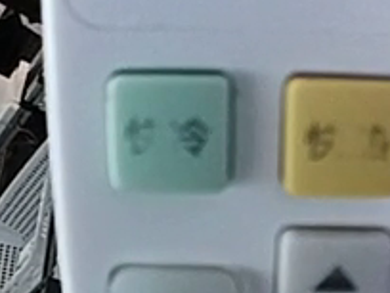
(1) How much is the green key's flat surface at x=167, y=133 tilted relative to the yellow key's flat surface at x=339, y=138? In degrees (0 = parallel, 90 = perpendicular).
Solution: 1°
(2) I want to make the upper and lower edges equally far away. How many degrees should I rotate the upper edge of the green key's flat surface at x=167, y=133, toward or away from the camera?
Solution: Turn it 13° away from the camera
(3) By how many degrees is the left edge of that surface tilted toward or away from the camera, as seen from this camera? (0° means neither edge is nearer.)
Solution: 8° away from the camera
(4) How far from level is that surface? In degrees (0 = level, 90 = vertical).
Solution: 66°
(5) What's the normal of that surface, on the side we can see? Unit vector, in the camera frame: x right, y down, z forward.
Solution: x=-0.09, y=0.24, z=-0.97
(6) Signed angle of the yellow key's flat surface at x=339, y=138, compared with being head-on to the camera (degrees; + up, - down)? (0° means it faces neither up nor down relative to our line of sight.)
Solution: -13
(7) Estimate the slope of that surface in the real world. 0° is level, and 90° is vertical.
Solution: 65°
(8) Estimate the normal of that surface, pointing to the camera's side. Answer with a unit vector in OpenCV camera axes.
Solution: x=-0.10, y=0.23, z=-0.97
